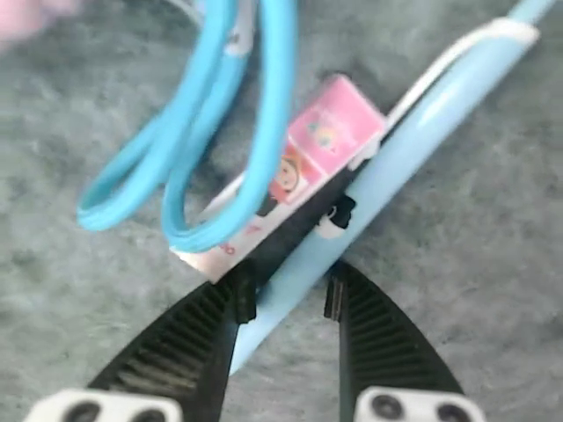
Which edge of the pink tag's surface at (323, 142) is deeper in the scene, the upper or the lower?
Lower
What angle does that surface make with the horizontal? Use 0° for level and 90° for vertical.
4°
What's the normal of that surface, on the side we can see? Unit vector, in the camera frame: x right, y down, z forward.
(-0.08, 0.35, -0.93)
